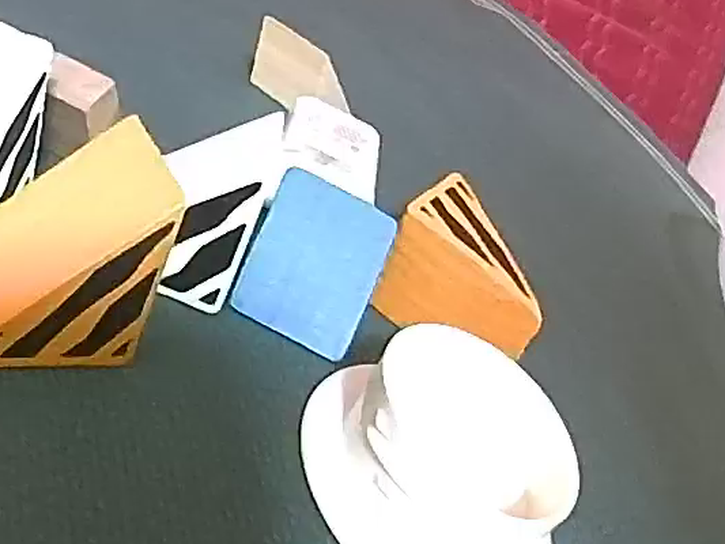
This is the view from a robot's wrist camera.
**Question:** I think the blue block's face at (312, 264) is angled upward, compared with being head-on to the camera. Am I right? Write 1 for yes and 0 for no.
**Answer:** 1

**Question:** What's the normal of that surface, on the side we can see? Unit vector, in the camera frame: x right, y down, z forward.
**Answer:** x=0.22, y=-0.22, z=-0.95

